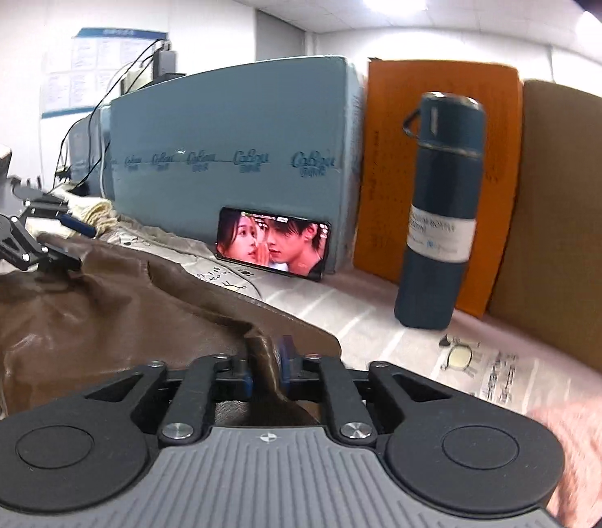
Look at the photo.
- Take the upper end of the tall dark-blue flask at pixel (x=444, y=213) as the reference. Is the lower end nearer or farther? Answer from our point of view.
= farther
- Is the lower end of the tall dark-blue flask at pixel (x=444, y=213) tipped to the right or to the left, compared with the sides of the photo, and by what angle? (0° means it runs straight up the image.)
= 9 deg to the left
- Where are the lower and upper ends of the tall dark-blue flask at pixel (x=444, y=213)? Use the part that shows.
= (x=417, y=330) and (x=454, y=94)
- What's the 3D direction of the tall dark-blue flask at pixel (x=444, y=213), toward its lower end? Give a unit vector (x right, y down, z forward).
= x=-0.06, y=0.92, z=0.39
